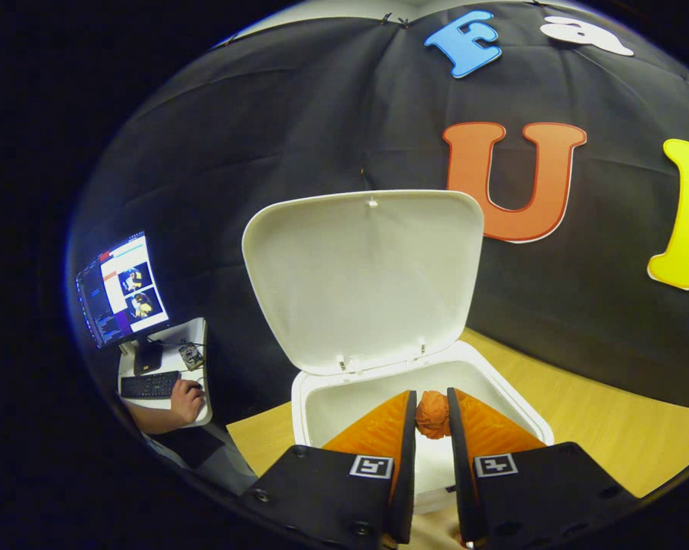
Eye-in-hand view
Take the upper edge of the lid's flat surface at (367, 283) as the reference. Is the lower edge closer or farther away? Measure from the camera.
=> Farther away
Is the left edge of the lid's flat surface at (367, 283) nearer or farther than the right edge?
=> Nearer
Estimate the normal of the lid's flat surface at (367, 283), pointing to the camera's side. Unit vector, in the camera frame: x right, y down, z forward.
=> (0.12, 0.42, -0.90)
